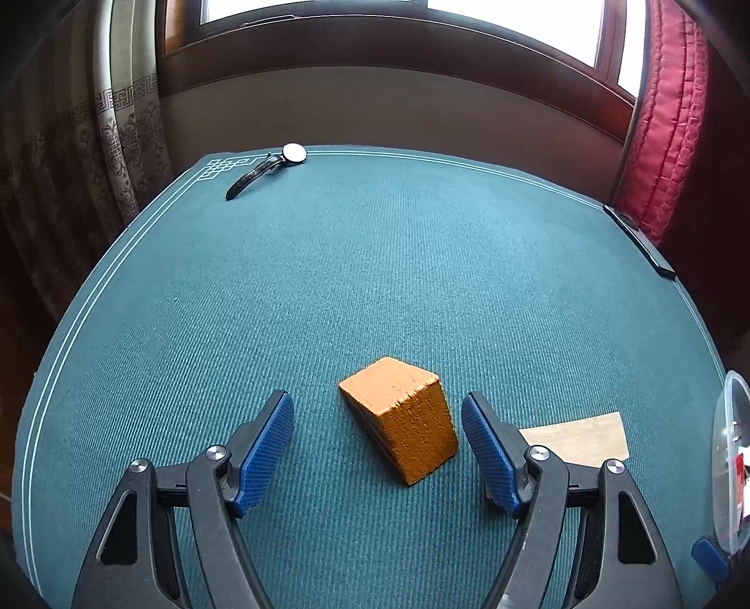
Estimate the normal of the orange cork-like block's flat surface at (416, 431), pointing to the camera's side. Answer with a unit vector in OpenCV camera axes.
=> x=0.41, y=0.03, z=-0.91
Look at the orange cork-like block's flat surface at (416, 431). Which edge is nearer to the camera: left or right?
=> Left
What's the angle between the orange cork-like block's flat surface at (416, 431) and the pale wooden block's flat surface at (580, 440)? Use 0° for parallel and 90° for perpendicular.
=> 44°
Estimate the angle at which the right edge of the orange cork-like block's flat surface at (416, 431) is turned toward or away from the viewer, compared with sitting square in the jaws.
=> 24° away
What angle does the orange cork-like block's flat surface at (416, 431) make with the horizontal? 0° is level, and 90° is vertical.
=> 46°
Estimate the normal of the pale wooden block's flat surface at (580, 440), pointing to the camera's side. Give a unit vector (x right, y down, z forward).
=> x=0.08, y=-0.63, z=-0.77
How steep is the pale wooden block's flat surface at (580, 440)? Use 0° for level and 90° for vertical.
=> 2°
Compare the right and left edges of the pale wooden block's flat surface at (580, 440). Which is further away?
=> Right
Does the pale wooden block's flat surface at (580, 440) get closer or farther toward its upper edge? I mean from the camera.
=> Farther
